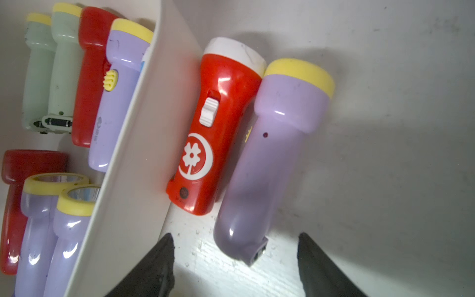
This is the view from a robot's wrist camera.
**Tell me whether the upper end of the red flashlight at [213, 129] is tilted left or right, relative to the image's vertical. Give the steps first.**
Ends: upper [239, 42]; lower [187, 212]
Result: Right

